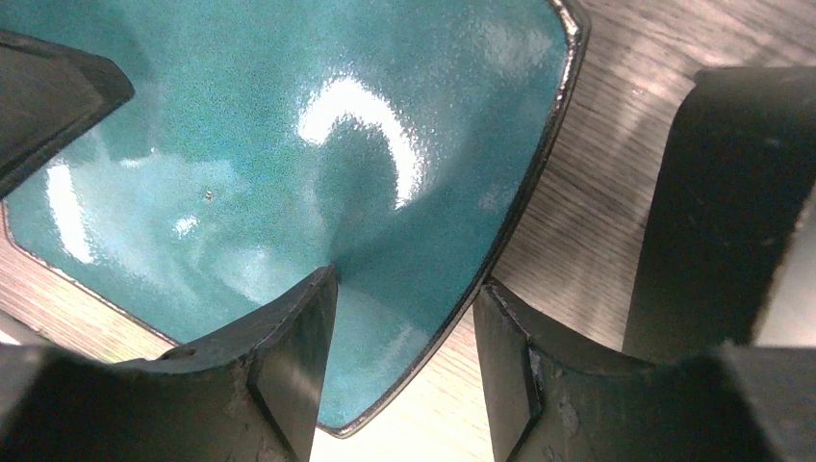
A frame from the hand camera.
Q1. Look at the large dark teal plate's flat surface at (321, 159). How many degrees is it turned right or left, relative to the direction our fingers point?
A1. 17° left.

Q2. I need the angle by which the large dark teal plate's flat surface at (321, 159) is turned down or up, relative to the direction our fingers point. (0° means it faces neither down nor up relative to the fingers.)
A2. 26° up.

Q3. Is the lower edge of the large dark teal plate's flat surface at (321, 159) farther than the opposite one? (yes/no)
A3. Yes.

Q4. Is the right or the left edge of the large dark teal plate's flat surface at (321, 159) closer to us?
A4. Right.

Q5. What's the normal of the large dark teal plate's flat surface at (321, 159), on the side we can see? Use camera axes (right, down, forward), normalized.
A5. (-0.27, 0.40, -0.88)

